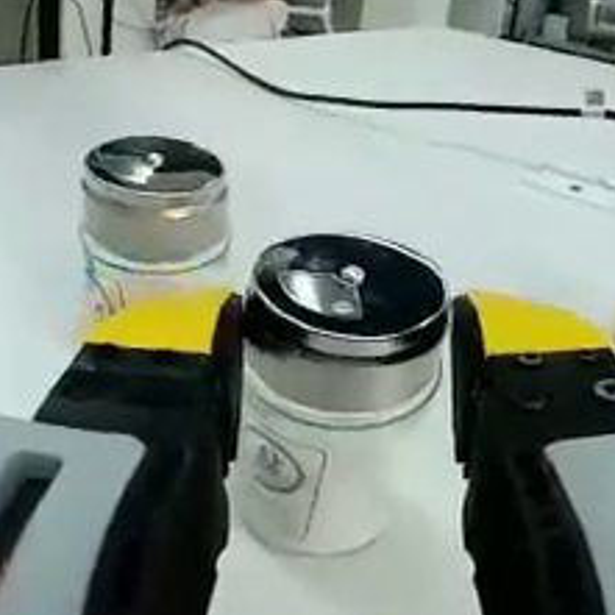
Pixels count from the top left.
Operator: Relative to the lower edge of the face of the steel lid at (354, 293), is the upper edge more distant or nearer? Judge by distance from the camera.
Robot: more distant
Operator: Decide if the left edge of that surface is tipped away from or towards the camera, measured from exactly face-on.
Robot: towards
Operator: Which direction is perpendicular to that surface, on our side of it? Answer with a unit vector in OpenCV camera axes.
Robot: x=0.08, y=-0.78, z=-0.62
